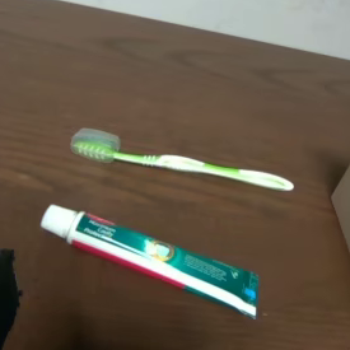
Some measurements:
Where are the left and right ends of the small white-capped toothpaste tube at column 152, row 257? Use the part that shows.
column 43, row 215 and column 260, row 299
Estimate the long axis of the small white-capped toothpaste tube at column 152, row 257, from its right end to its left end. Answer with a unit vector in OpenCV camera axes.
[-0.93, -0.36, 0.03]
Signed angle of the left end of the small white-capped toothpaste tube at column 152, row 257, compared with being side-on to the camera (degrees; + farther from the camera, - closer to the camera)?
1
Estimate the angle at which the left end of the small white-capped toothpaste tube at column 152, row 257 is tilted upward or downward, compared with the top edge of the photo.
21° upward
